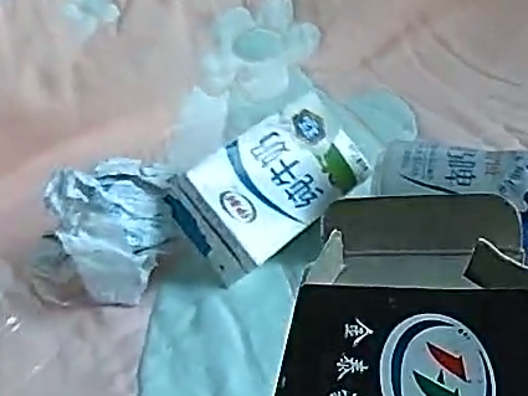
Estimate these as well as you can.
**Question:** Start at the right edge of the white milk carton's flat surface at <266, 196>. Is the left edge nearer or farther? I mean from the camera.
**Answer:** Nearer

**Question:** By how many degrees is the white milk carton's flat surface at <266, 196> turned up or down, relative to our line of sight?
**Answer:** 26° up

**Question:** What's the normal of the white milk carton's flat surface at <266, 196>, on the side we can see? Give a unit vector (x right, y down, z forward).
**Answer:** [0.43, -0.39, -0.81]

